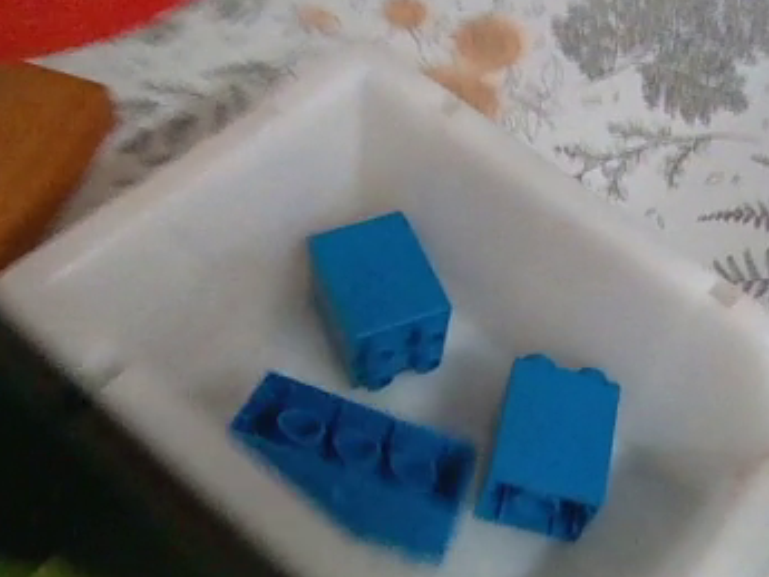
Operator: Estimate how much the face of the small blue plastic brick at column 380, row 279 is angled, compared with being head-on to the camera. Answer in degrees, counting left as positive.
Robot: -3
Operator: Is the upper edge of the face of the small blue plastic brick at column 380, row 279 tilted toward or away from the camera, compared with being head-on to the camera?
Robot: Away.
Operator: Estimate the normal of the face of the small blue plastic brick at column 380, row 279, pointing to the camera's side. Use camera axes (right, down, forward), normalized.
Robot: [0.04, -0.55, -0.83]
